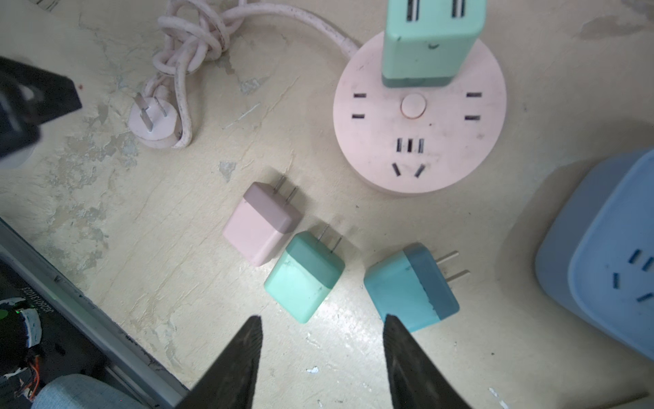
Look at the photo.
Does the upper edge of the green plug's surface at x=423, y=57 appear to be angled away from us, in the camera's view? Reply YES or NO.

NO

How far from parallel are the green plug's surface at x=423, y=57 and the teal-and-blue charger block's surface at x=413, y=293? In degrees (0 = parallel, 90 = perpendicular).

89 degrees.

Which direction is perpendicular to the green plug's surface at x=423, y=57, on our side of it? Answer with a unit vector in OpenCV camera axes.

[-0.06, 1.00, 0.02]

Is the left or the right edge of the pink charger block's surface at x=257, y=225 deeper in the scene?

Left.

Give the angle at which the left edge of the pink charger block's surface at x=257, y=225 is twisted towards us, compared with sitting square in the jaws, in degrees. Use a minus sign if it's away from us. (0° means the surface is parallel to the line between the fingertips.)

-14

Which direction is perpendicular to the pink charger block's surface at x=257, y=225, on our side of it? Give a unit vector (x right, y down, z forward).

[-0.22, 0.01, -0.98]

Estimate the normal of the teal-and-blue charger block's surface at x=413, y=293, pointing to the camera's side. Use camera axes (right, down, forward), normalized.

[-0.21, -0.01, -0.98]

